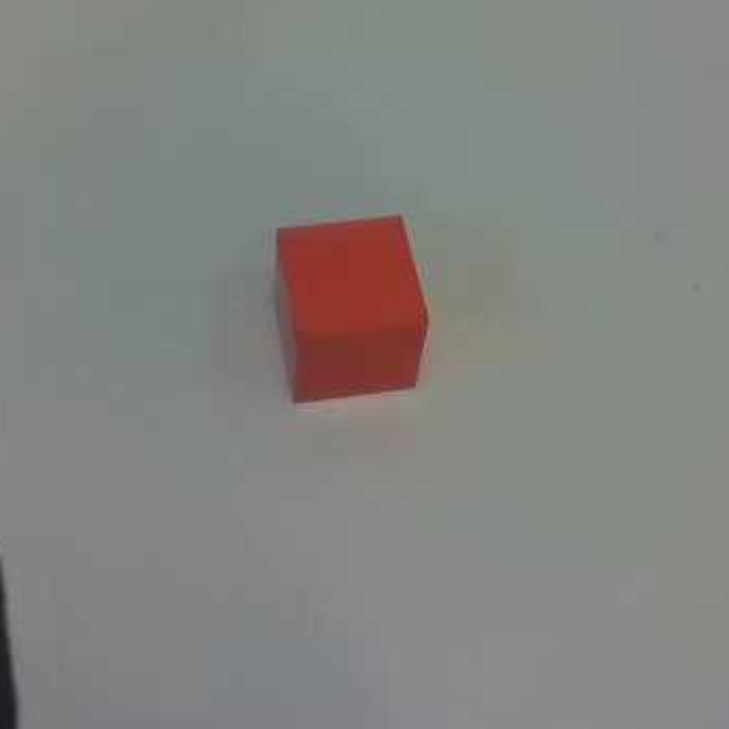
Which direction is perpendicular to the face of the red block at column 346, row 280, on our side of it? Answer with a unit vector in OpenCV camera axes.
x=0.03, y=-0.48, z=-0.88
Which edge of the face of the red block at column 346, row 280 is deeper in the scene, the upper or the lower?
Upper.
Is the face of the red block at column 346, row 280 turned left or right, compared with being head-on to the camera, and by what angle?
Right by 1°.
